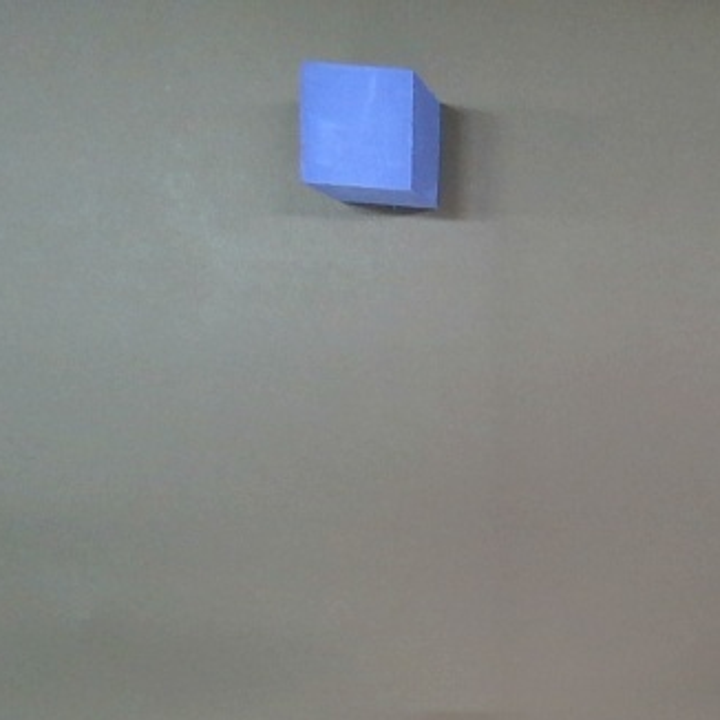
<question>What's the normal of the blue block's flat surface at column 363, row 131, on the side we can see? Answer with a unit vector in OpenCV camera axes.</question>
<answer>(-0.31, 0.02, -0.95)</answer>
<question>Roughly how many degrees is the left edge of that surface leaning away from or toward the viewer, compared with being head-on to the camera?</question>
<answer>Away from the viewer by 18 degrees.</answer>
